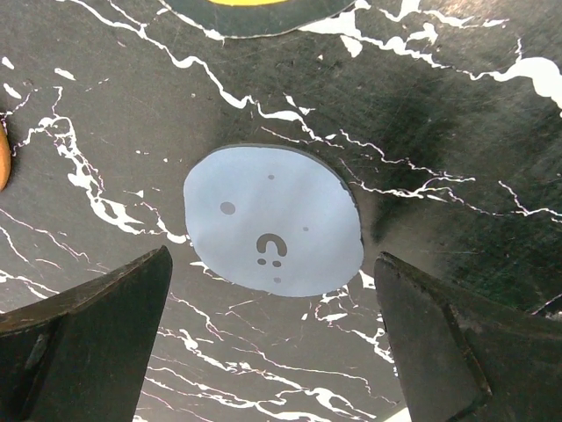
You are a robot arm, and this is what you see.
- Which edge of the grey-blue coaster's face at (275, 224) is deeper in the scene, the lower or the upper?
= Lower.
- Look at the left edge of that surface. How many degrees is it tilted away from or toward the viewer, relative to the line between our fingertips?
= 8° away.
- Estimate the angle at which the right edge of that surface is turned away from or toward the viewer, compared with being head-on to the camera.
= 11° toward.
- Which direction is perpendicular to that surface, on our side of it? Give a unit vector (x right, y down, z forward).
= [-0.13, 0.60, -0.79]
